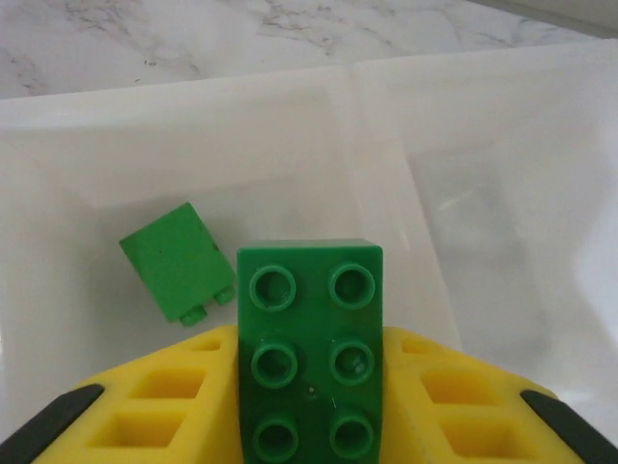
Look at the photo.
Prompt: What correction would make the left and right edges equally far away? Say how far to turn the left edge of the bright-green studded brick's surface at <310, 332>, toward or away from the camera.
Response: Turn it away from the camera by 1 degree

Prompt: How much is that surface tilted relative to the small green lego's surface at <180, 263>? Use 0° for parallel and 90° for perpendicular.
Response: 15 degrees

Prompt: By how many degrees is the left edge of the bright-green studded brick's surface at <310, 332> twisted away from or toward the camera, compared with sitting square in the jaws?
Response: Toward by 2 degrees

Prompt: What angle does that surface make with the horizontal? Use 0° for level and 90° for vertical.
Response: 15 degrees

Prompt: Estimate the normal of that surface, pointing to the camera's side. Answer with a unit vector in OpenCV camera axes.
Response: x=0.02, y=-0.01, z=-1.00

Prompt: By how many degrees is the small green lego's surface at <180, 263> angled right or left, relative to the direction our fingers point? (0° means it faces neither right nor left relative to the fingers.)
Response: Right by 16 degrees

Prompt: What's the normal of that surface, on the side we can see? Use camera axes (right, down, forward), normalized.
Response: x=0.19, y=-0.21, z=-0.96

